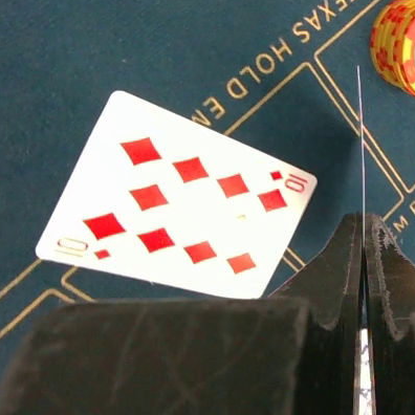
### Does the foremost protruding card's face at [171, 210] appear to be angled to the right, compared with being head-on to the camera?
yep

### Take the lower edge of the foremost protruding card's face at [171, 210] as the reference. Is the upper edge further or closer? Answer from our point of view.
closer

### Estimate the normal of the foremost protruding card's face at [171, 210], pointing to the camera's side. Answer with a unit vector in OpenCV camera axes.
(0.24, 0.34, -0.91)

